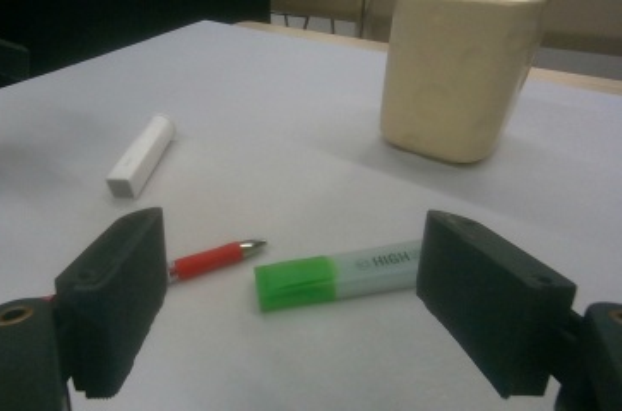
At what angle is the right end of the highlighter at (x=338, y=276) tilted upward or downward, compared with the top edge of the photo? 10 degrees upward.
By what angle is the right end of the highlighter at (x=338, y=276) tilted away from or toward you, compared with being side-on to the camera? 14 degrees away from me.
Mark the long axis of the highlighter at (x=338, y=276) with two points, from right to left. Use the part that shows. (x=426, y=261) and (x=256, y=291)
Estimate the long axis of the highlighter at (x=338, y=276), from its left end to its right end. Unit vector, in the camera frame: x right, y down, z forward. x=0.97, y=-0.16, z=0.20
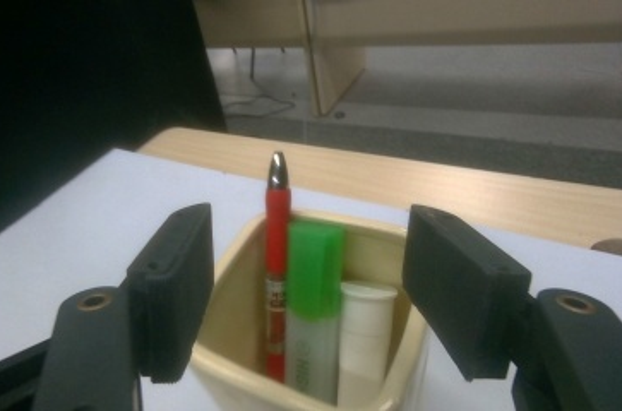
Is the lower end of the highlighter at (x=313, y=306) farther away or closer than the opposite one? Farther away.
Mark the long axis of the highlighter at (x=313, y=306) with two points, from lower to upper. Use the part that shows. (x=308, y=401) and (x=317, y=221)
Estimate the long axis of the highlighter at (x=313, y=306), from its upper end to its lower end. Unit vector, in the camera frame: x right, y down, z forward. x=-0.05, y=0.99, z=0.13
